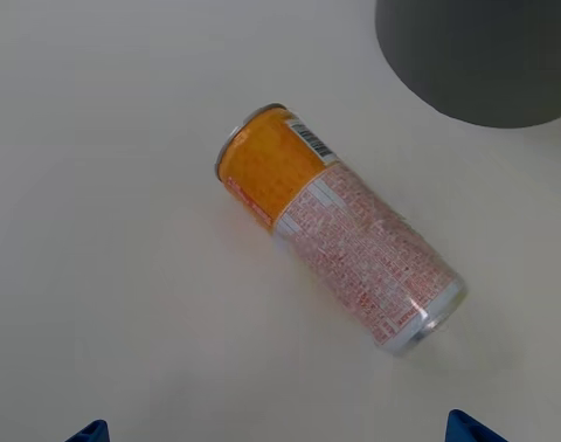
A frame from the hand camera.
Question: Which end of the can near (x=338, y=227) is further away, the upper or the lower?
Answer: upper

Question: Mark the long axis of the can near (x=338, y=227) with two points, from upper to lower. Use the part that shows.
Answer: (x=239, y=125) and (x=435, y=328)

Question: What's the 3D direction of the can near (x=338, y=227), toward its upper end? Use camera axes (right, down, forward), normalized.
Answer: (-0.66, -0.70, 0.27)

